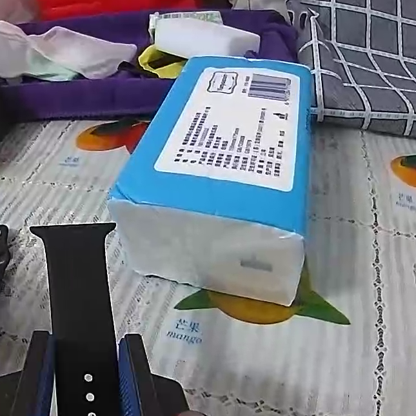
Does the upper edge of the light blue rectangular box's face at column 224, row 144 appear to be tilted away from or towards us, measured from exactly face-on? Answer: Away from us
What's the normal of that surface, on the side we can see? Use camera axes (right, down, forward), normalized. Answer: [-0.03, -0.70, -0.71]
